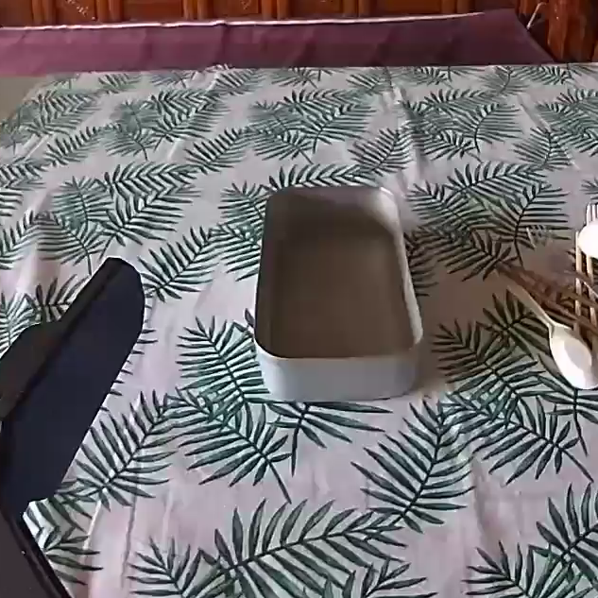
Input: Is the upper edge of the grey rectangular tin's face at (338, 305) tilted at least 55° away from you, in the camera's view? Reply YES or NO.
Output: NO
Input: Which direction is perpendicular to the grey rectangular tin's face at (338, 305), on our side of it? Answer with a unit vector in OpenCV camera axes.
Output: [-0.04, -0.68, -0.73]
